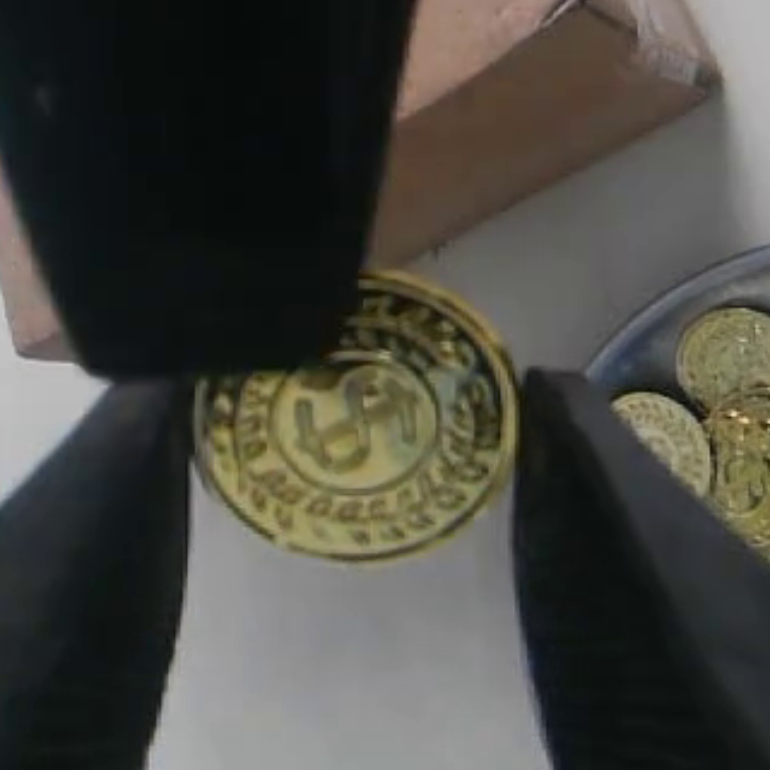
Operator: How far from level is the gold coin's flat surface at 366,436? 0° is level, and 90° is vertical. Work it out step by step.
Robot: Normal (right, down, forward): x=-0.02, y=0.44, z=-0.90
Up: x=-0.55, y=0.04, z=-0.84
Result: 39 degrees
